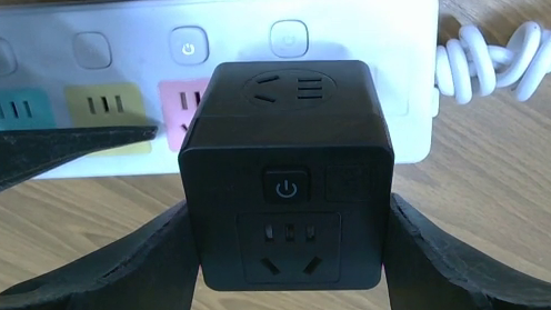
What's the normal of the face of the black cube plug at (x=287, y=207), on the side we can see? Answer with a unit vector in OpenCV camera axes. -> [-0.04, 0.51, -0.86]
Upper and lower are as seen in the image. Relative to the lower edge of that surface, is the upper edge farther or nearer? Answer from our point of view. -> Nearer.
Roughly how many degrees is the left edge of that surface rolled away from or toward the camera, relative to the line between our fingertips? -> Toward the camera by 1 degree.
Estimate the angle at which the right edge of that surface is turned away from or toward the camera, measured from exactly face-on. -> Toward the camera by 1 degree.
